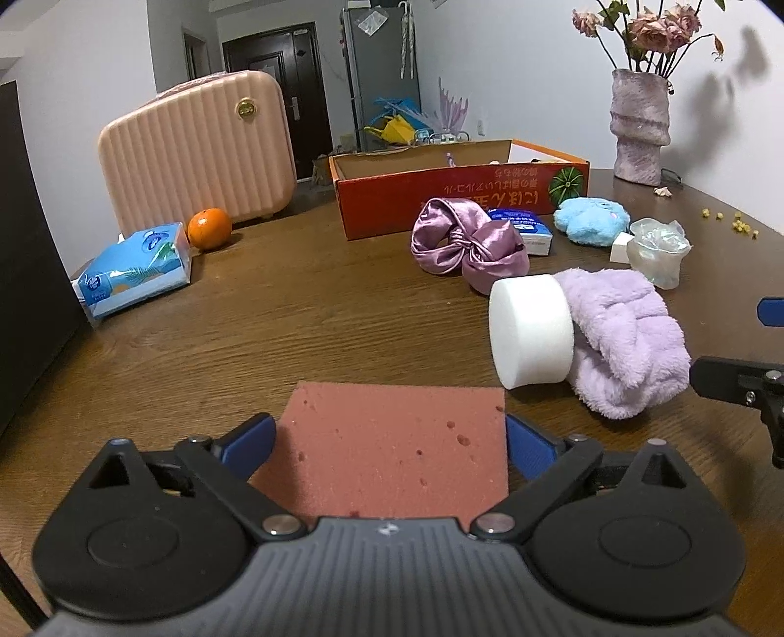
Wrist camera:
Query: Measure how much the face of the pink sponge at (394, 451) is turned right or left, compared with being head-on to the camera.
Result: 7° left
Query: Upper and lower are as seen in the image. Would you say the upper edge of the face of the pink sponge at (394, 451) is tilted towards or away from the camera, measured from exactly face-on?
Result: away
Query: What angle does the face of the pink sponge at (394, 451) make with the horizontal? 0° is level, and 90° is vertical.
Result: 3°
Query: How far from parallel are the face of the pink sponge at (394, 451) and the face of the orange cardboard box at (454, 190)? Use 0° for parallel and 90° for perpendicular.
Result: 89°
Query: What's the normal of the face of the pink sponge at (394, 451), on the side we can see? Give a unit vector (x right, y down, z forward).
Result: (-0.11, -0.79, -0.61)
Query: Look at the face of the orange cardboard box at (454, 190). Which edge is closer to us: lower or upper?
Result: upper
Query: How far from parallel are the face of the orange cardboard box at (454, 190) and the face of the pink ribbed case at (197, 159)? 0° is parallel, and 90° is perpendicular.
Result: 4°
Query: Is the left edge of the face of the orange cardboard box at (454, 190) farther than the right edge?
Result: no
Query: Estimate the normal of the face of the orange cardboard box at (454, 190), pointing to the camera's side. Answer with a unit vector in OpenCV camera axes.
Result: (0.19, 0.58, -0.79)
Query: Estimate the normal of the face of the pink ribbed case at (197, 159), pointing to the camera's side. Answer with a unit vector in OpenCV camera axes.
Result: (0.23, 0.52, -0.82)
